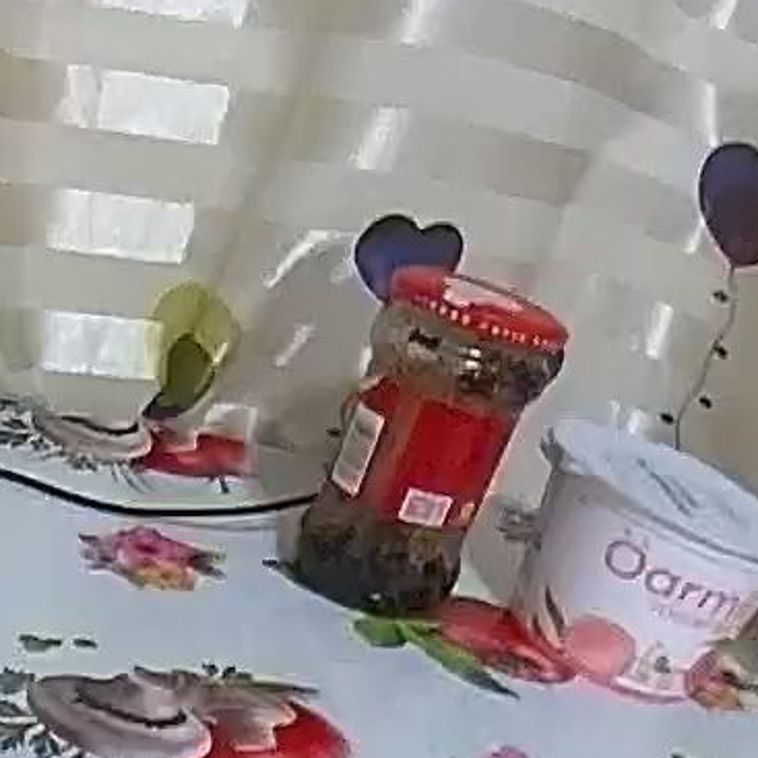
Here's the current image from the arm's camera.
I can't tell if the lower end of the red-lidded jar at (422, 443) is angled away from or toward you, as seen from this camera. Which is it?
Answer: away
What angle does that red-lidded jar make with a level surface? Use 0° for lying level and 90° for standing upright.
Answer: 89°
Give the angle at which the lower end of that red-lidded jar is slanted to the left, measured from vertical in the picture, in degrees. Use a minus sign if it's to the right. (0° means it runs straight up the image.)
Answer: 21
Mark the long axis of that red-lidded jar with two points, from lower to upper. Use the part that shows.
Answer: (359, 607) and (486, 282)
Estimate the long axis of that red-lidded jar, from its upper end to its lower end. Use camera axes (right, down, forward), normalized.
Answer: x=-0.31, y=0.92, z=0.24
